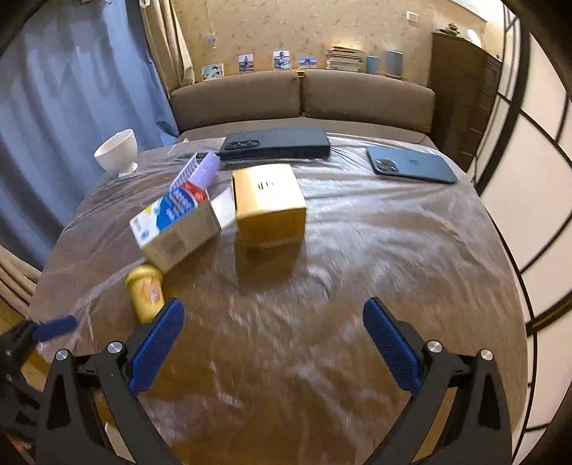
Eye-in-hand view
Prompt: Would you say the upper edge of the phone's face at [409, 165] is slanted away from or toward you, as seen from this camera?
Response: away from me

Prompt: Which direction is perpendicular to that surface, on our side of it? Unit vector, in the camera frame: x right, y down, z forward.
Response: (-0.06, -0.63, -0.78)

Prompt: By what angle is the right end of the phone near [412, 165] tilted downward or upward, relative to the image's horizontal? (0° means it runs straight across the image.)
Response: 12° downward

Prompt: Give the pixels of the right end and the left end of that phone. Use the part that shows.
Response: [457, 175] and [366, 157]

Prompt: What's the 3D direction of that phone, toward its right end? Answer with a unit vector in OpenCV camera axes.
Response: (0.98, 0.10, -0.16)

